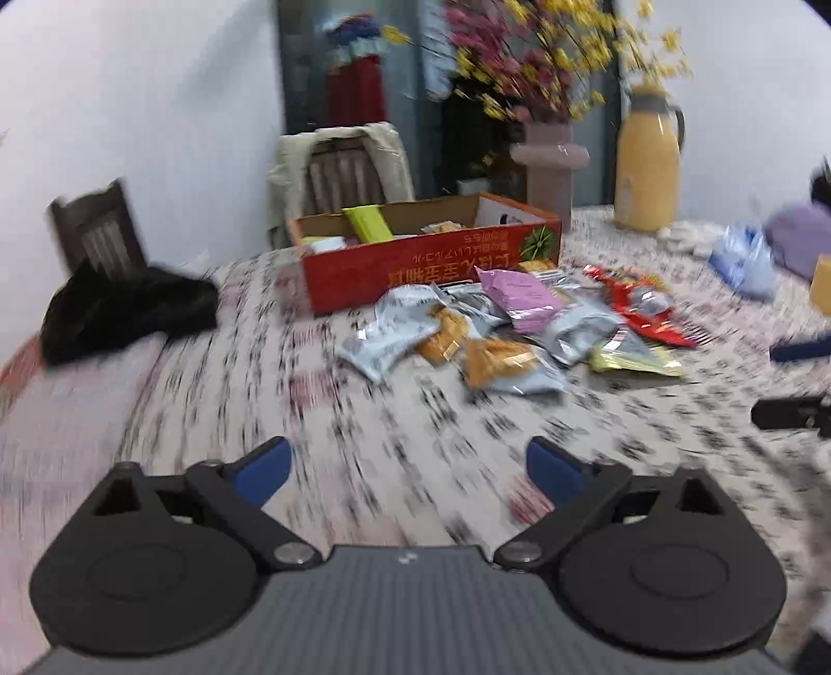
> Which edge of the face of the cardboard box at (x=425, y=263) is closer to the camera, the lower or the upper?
upper
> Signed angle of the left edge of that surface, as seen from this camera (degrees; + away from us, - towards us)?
-22
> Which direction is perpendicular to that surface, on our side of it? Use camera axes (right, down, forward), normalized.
[0.32, 0.50, -0.81]
